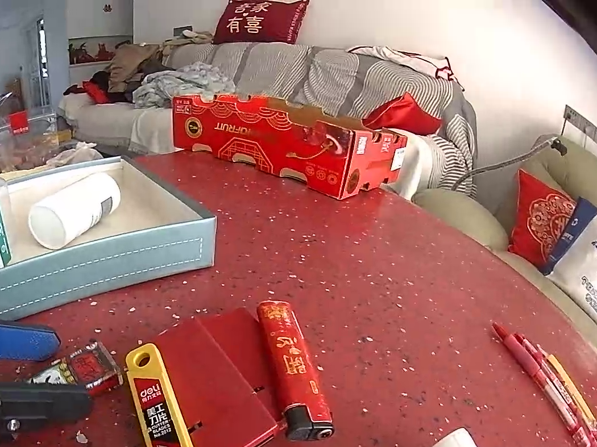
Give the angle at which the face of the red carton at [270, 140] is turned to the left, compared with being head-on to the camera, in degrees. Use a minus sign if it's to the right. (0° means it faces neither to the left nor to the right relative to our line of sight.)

35

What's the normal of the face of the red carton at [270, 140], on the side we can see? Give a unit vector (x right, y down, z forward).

(-0.52, 0.26, -0.81)

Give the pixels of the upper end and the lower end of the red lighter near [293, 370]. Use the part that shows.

[270, 298] and [312, 442]

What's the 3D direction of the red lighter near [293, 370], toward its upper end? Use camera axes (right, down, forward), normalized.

(-0.27, -0.40, 0.87)

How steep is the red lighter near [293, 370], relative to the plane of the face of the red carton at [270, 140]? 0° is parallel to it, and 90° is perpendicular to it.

42°

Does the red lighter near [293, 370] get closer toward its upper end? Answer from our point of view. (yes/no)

no

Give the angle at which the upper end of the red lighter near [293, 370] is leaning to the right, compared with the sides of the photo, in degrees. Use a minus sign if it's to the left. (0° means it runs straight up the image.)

-16

